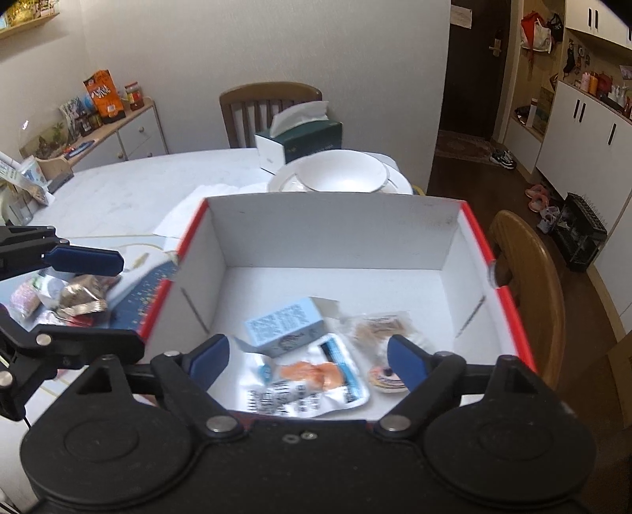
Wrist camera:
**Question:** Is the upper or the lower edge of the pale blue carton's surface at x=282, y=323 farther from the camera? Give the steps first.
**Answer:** Normal (right, down, forward): [-0.02, -0.70, -0.72]
Result: The upper edge

